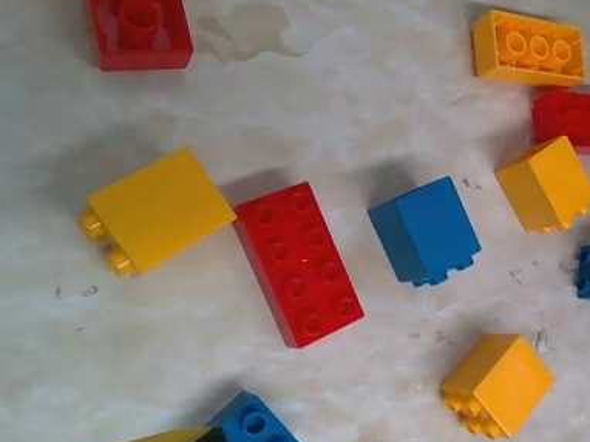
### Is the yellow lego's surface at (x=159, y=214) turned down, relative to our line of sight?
No.

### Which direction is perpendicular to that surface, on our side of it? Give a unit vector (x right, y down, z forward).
x=0.27, y=-0.13, z=-0.95

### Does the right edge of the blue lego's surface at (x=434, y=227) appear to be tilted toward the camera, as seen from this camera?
No.

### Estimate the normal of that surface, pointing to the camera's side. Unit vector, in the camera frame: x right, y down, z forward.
x=0.27, y=-0.14, z=-0.95

